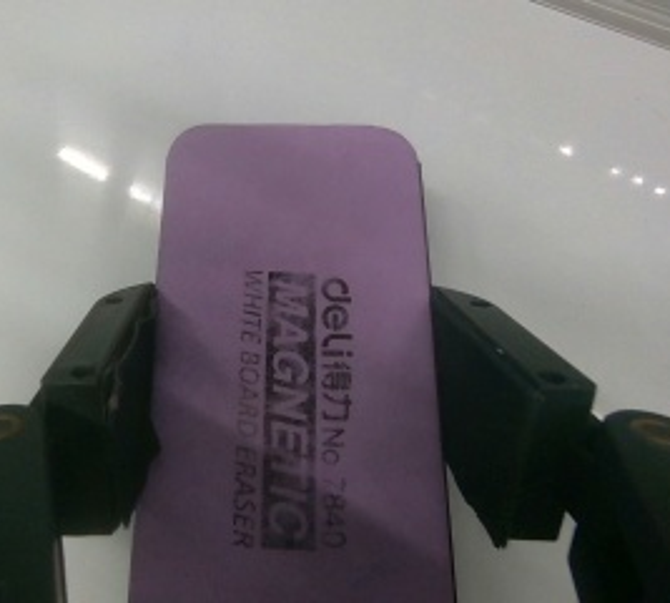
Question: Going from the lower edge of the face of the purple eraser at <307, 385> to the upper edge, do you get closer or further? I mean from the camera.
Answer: Further.

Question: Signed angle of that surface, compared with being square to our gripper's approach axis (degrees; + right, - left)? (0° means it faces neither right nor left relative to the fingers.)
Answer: -4

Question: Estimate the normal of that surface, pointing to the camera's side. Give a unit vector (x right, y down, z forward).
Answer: [0.12, -0.29, -0.95]

